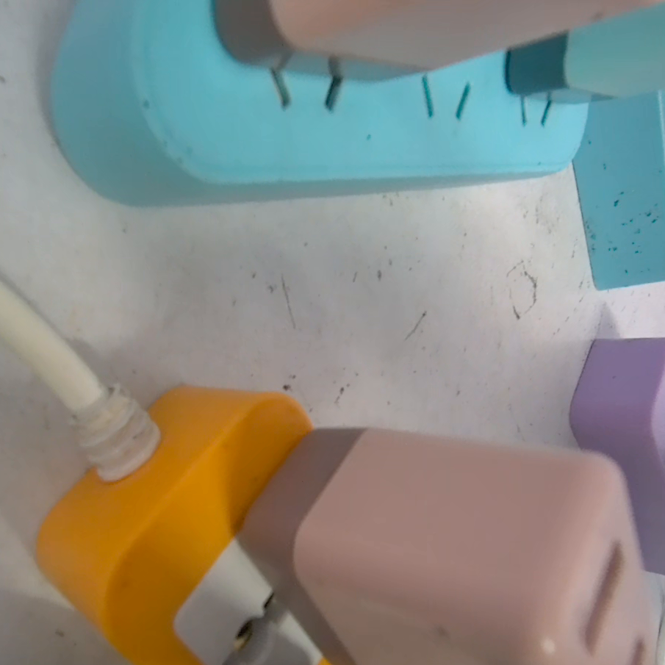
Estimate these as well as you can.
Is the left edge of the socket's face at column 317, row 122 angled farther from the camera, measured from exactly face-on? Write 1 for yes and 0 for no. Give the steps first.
Normal (right, down, forward): (0.76, 0.13, -0.64)
Result: 0

